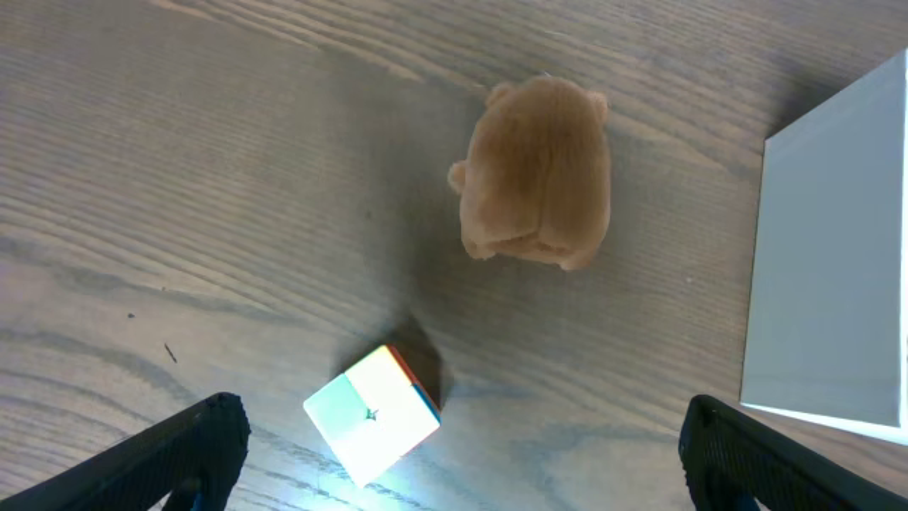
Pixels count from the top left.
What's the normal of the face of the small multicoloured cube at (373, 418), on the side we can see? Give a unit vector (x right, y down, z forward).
x=0.02, y=-0.23, z=-0.97
